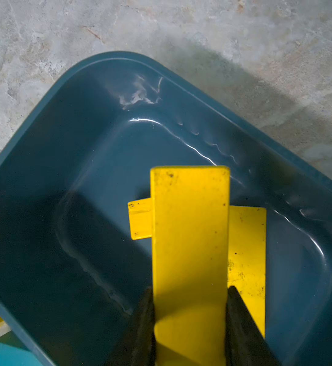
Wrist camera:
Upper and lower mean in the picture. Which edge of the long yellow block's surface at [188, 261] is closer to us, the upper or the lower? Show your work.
Normal (right, down, forward): [-0.06, 0.13, -0.99]
Result: Upper

